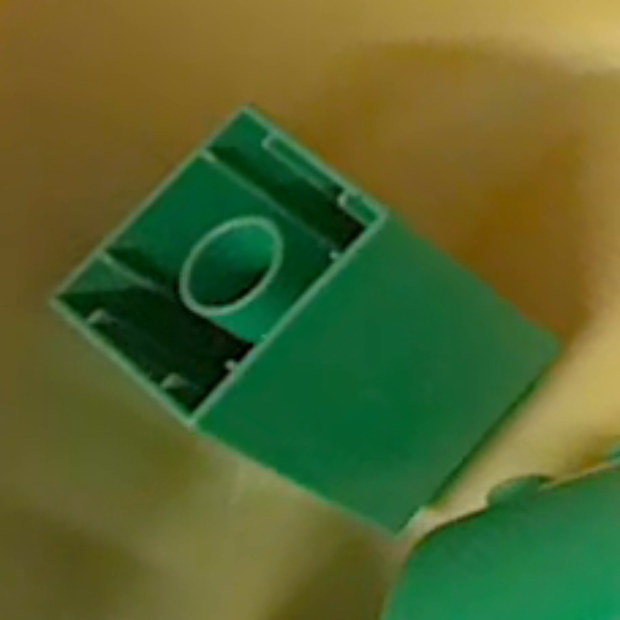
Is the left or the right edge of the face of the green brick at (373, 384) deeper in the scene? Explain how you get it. Normal (right, down, forward): [0.49, 0.47, -0.73]
Result: The right edge.
